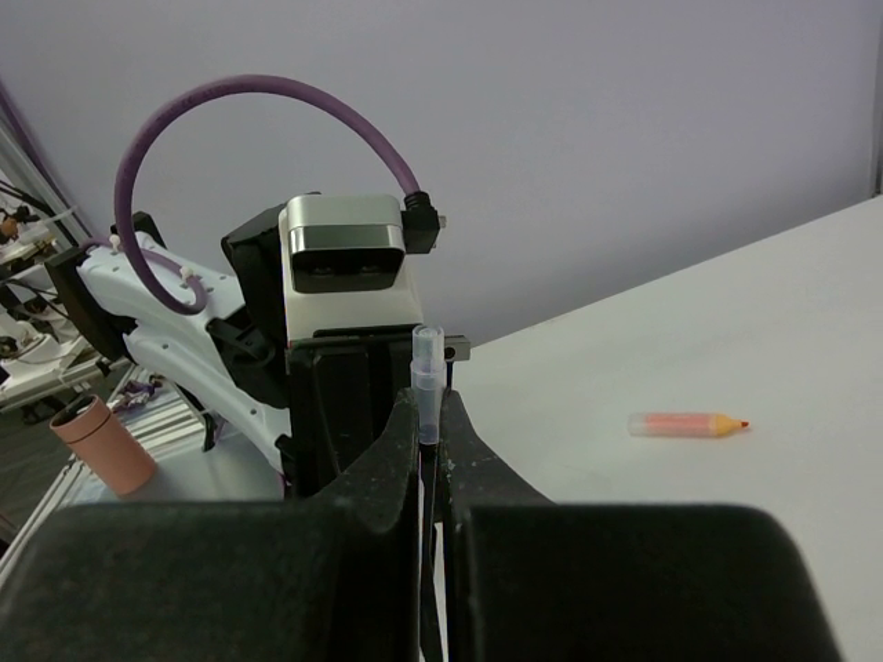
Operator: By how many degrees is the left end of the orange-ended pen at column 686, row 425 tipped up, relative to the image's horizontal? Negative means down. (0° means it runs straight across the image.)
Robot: 2
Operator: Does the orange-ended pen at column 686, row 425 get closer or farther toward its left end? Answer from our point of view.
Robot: Farther
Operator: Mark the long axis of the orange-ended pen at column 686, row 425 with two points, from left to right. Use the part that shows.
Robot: column 628, row 423 and column 748, row 426
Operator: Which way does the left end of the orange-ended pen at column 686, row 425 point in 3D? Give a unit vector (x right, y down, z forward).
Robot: x=-0.84, y=0.06, z=0.54
